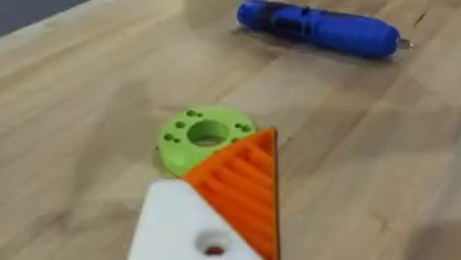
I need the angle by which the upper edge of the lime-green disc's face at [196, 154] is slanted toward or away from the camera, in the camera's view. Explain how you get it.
Normal (right, down, forward): [-0.06, -0.78, -0.62]
Result: Away by 49°.
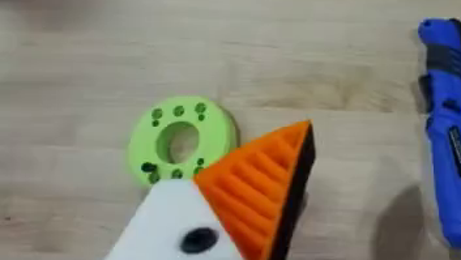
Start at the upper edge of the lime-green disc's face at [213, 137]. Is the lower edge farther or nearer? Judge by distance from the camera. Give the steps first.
Normal (right, down, forward): [-0.37, -0.28, -0.89]
Result: Nearer.
